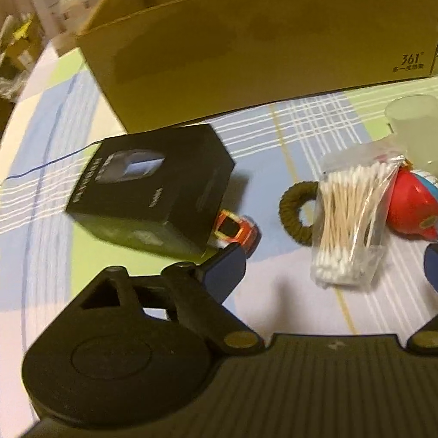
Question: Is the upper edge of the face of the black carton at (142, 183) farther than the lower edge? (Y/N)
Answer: Y

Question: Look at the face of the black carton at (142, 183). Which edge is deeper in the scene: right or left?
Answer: The left edge

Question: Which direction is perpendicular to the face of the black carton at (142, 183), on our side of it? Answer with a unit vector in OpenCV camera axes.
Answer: x=-0.45, y=-0.48, z=-0.75

